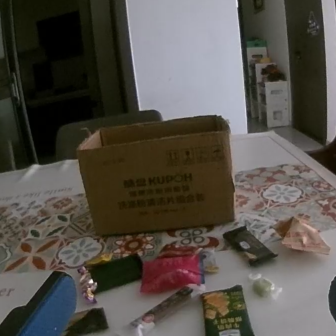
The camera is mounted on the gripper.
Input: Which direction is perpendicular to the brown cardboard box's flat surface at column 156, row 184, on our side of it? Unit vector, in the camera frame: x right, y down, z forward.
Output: x=-0.05, y=0.35, z=-0.94
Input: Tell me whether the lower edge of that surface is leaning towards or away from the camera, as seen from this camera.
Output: Away.
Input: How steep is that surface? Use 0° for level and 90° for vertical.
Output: 90°.
